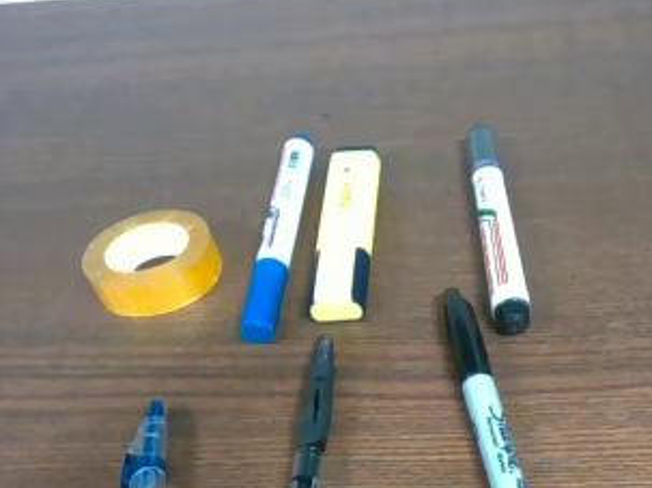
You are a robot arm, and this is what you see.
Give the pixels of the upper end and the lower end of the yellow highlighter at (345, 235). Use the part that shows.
(354, 145) and (337, 323)
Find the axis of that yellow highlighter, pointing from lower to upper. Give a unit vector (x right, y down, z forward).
(0.08, -0.64, 0.76)
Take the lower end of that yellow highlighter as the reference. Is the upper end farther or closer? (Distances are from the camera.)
Farther
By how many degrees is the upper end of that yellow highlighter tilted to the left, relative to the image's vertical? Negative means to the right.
-5
